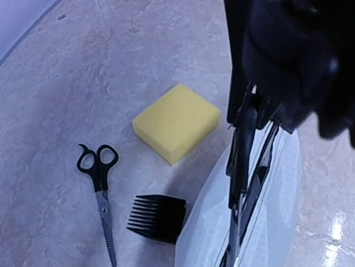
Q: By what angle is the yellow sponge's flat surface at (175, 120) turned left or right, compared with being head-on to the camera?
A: 6 degrees left
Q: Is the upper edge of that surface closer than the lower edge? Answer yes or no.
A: No
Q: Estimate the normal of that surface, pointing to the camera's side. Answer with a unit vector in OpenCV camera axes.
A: (-0.08, -0.54, -0.84)
